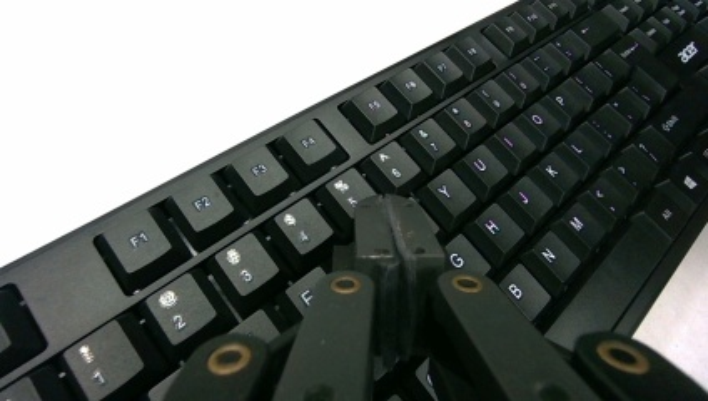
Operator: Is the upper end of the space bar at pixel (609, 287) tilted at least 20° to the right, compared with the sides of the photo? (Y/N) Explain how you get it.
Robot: Ends: upper (662, 222); lower (561, 348)
Result: Y
